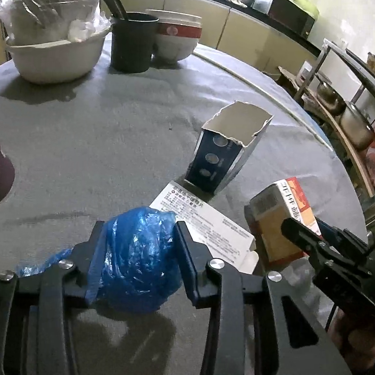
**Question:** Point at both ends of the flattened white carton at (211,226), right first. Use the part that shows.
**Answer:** (258,264) and (163,188)

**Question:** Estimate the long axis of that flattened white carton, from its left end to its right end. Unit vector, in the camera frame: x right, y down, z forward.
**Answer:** (0.79, 0.61, -0.06)

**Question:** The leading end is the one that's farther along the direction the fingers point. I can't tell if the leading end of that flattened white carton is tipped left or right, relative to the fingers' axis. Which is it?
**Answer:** Left

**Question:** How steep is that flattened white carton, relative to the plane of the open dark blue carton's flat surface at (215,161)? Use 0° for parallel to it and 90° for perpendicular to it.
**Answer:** 11°

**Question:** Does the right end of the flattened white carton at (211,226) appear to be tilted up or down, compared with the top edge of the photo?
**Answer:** Down

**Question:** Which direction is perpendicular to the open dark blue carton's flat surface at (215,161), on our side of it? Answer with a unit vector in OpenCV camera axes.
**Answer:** (-0.38, 0.76, -0.53)

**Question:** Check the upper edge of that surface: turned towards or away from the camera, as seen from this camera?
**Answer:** Towards the camera

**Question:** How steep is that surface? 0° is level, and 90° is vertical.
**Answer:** 86°

